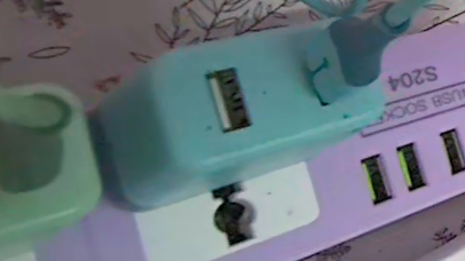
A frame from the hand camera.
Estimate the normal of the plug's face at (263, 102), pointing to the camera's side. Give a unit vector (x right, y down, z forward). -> x=0.22, y=-0.18, z=-0.96
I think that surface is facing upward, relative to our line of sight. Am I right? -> yep
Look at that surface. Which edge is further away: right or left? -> the right edge
